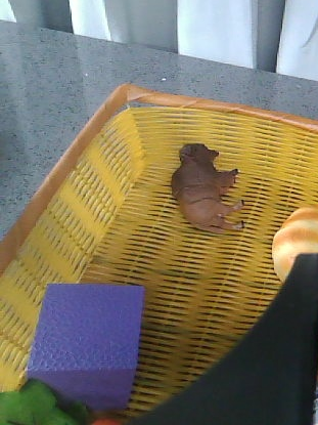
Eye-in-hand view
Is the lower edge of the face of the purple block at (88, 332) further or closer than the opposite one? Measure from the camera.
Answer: closer
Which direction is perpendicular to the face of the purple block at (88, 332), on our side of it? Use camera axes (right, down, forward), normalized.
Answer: (0.11, -0.66, -0.74)
